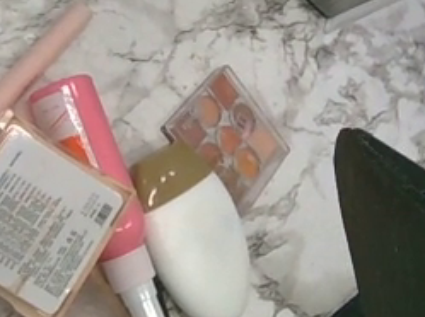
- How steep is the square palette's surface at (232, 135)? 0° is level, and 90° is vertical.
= 6°.
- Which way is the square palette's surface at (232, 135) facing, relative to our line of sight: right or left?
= Right.
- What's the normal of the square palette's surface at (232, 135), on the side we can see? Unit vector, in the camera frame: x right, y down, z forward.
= (0.61, -0.31, -0.73)
